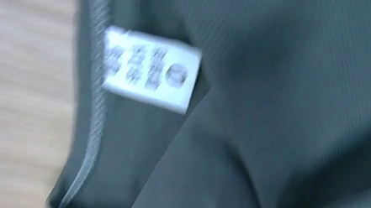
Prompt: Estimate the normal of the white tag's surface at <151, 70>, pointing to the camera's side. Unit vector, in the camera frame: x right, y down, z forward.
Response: x=-0.20, y=0.34, z=-0.92

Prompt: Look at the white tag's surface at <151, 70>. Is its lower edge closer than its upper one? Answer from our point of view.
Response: No.

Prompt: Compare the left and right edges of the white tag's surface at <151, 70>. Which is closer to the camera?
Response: Right.

